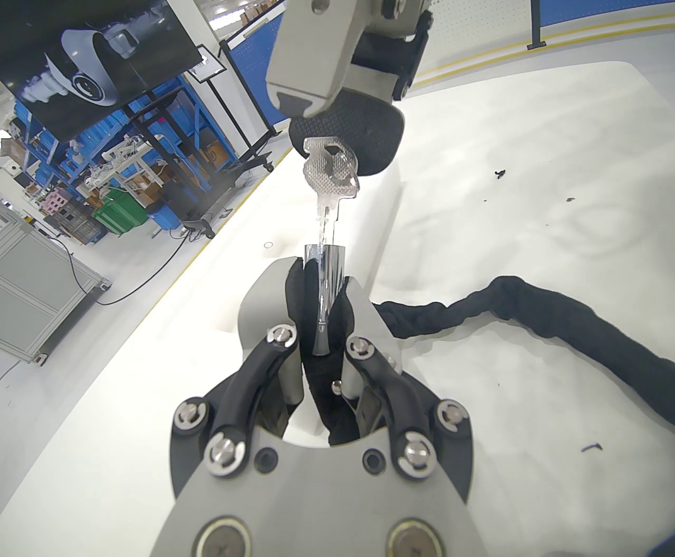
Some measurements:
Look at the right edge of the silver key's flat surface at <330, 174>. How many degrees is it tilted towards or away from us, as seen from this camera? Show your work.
Normal (right, down, forward): (0.00, 0.02, -1.00)
Result: 2° towards us.

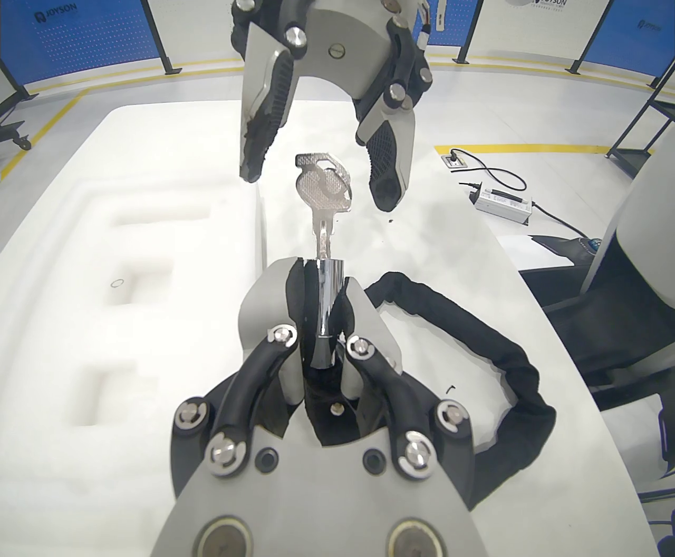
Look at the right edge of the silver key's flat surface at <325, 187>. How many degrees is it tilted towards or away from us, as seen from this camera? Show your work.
Normal (right, down, forward): (0.06, 0.19, -0.98)
Result: 1° away from us.

